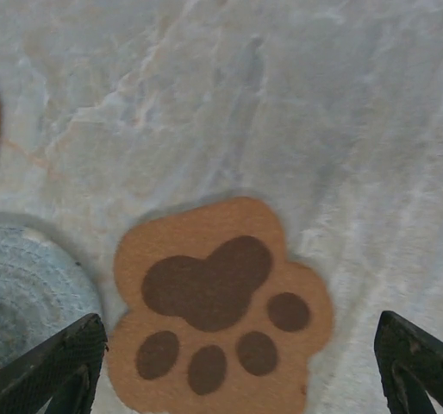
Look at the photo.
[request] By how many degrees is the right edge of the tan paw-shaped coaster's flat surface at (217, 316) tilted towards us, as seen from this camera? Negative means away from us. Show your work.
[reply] Normal (right, down, forward): (0.10, -0.11, -0.99)
Result: -5
